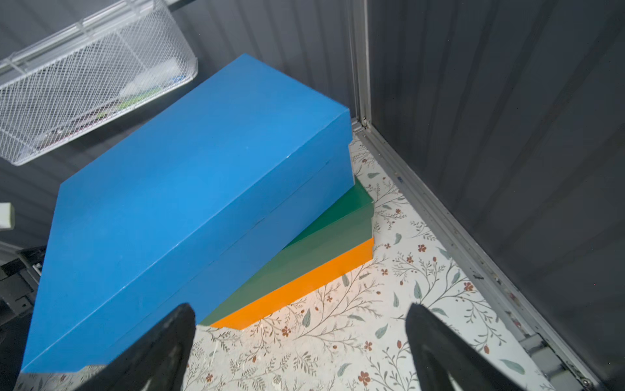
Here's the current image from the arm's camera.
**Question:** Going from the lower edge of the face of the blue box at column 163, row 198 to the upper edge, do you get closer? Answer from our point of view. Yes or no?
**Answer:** no

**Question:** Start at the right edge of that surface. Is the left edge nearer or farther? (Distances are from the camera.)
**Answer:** farther

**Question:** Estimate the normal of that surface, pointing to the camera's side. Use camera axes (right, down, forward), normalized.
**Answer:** [-0.25, -0.54, -0.80]

